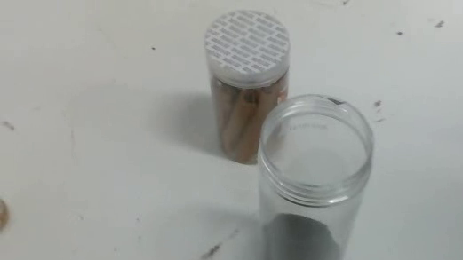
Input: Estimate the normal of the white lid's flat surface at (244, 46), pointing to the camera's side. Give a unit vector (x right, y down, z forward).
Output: [-0.05, -0.58, -0.81]
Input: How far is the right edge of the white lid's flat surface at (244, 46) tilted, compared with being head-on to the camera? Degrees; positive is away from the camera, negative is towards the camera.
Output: -2
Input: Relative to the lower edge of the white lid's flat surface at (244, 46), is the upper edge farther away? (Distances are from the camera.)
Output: yes
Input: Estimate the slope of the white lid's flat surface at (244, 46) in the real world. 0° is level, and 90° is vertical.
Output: 1 degree
